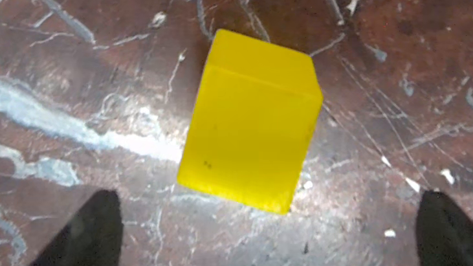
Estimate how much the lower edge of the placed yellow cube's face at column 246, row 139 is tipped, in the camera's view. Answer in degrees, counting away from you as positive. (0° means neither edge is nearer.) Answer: 28
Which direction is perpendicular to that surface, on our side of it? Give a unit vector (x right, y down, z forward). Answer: x=-0.08, y=0.46, z=-0.89
